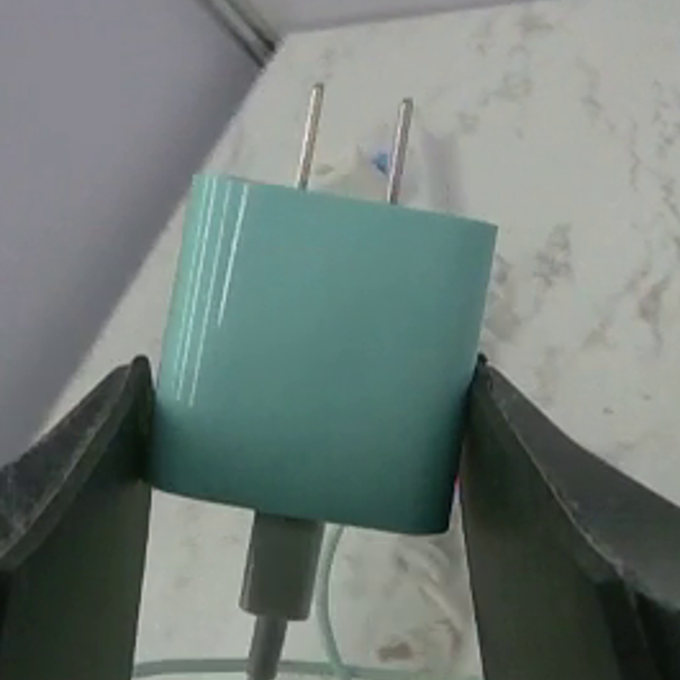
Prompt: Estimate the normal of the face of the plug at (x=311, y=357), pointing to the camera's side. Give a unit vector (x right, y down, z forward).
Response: (0.04, 0.06, -1.00)

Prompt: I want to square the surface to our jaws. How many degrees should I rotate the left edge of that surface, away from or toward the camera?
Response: Turn it 1° away from the camera.

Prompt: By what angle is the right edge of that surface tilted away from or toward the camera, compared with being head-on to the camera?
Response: 1° away.

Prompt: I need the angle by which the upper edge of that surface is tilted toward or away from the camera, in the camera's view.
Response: 4° toward.

